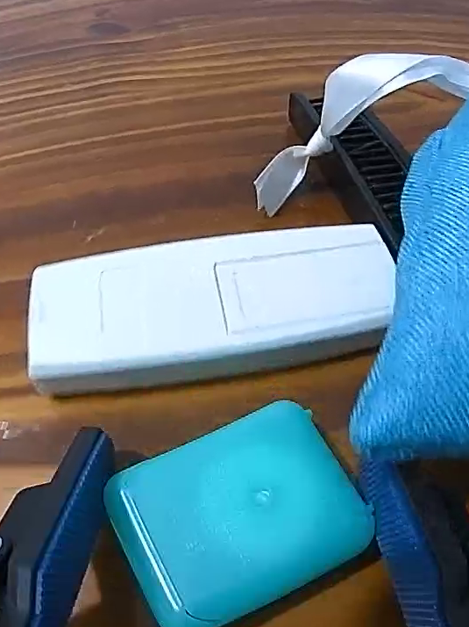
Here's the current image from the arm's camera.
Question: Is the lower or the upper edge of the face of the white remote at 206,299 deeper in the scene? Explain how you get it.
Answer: Normal (right, down, forward): x=0.01, y=-0.55, z=-0.84
Result: Upper

